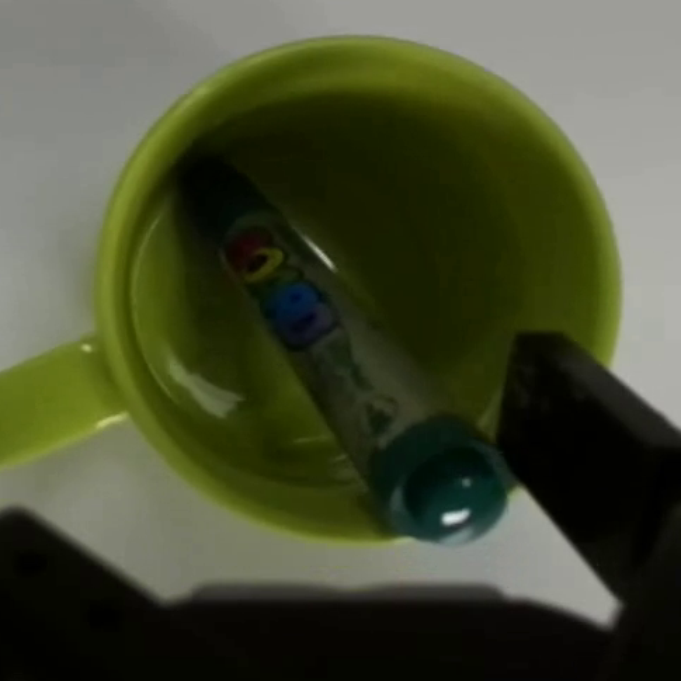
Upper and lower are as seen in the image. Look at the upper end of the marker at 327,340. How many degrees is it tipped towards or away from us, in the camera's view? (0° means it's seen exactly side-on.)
Away by 49°
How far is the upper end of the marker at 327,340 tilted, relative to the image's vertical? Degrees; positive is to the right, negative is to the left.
-37
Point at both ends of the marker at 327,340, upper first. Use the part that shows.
192,163 and 478,536
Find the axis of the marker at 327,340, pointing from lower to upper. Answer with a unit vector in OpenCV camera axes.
[-0.42, -0.55, 0.72]
